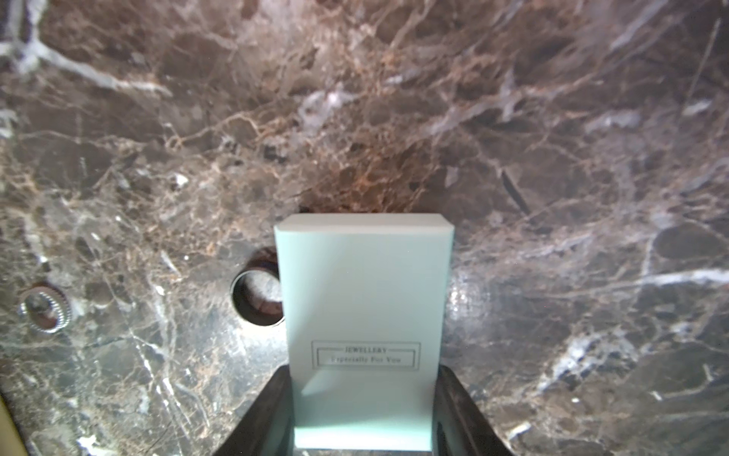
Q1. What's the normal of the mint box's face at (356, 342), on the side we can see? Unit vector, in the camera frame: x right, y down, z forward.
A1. x=0.00, y=0.25, z=-0.97

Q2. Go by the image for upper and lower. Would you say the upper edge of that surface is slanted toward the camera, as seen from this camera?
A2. yes

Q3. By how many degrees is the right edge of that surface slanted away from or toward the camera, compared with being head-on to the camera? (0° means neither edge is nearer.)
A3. 2 degrees toward

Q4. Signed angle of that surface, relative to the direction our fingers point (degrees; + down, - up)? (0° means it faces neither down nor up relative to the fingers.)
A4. -11

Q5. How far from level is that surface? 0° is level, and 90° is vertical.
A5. 3 degrees

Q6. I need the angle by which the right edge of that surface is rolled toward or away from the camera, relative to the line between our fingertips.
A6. 0 degrees

